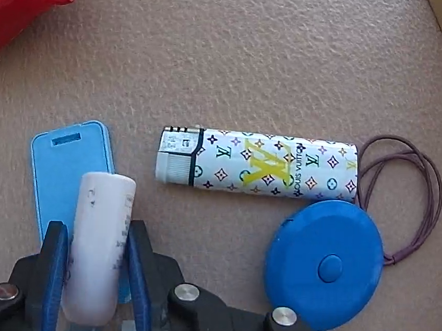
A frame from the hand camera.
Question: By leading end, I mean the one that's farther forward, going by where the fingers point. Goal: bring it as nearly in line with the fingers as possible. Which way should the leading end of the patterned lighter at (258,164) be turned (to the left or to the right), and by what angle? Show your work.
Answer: Ends: left (156,154); right (358,174)
Axis, right to left (right, down, forward): [-1.00, -0.10, -0.01]
Fingers: [-0.36, -0.30, 0.88]
Result: turn it right by 68 degrees

